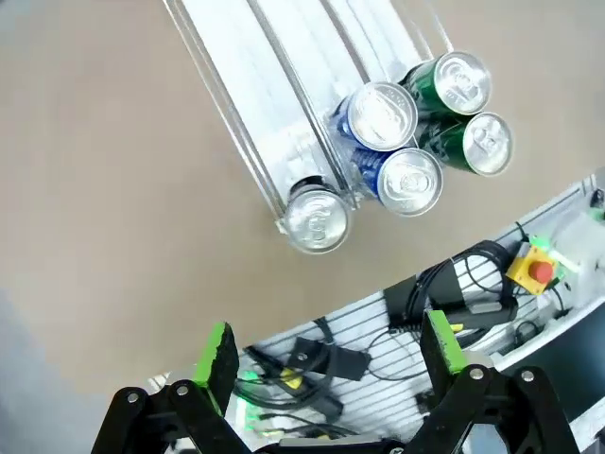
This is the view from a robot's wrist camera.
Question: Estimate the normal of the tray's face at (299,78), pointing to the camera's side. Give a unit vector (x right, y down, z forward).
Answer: x=0.05, y=0.24, z=-0.97

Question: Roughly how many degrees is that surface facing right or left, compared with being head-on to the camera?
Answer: Right by 2 degrees

